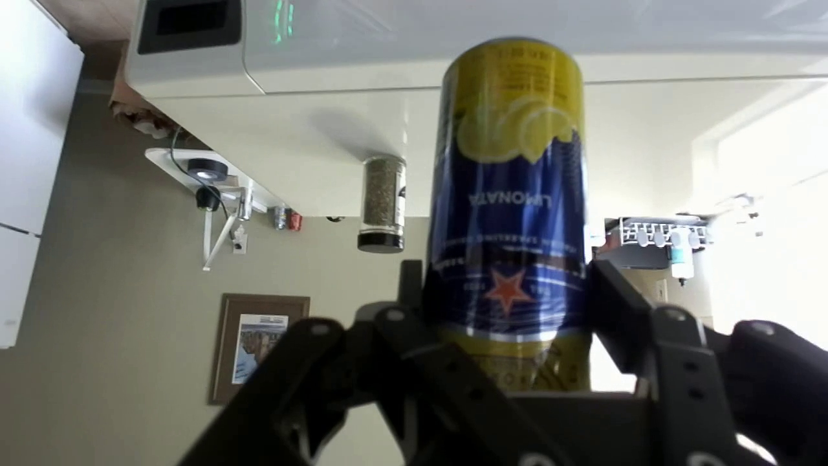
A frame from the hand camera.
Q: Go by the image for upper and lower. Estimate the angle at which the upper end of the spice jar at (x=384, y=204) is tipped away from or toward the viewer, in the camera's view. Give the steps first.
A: Ends: upper (x=387, y=155); lower (x=380, y=253)
Axis, lower to upper (right, down, forward): x=0.06, y=-0.98, z=0.18
Result: Away by 14°.
